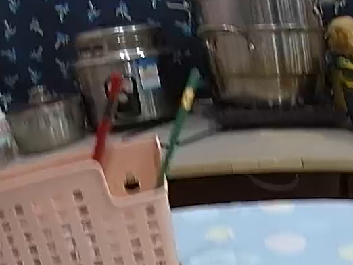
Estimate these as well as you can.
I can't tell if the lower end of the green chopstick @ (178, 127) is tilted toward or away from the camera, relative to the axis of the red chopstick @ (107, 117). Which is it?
Toward the camera
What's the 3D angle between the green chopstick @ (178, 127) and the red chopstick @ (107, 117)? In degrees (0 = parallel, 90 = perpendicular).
20°
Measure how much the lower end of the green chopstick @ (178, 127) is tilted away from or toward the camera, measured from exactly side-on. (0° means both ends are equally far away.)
7° toward the camera
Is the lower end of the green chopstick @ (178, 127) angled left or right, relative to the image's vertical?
Left
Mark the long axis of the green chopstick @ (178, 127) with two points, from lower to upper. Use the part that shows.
(157, 187) and (198, 68)
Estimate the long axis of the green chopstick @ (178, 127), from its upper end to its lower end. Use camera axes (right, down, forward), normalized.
[-0.32, 0.94, -0.11]
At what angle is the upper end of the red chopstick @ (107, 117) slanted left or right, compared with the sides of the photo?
14° right
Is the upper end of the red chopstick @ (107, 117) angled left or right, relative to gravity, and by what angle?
26° right
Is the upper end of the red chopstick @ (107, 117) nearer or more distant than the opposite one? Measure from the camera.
Nearer
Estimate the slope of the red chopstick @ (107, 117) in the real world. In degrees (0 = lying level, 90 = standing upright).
64°
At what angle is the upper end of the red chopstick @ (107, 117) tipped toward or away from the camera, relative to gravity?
7° toward the camera
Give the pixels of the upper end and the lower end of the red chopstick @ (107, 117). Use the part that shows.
(118, 72) and (96, 162)
